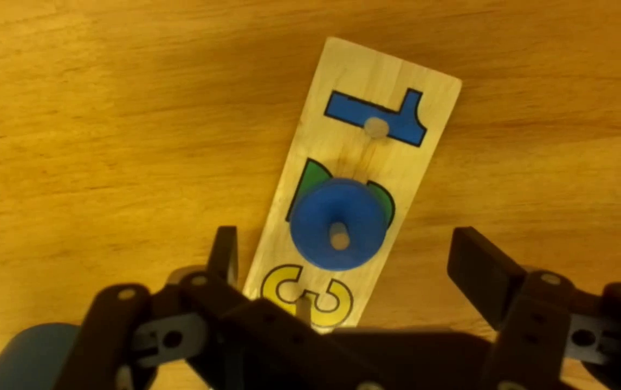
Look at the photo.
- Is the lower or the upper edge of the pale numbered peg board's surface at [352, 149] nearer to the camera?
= the upper edge
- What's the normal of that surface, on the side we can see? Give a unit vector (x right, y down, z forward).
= (-0.01, 0.30, -0.95)
